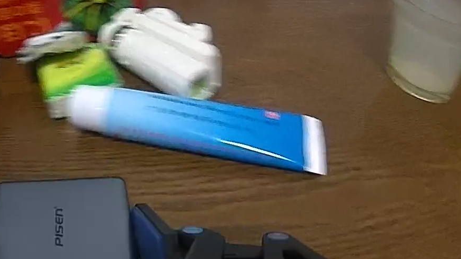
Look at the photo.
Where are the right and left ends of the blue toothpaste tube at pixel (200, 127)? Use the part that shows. (330, 152) and (69, 103)
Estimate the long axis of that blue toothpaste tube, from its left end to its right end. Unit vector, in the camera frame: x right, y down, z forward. x=0.98, y=0.18, z=0.08
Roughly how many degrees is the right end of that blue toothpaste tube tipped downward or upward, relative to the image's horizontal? 10° downward
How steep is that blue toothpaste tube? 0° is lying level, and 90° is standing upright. 8°
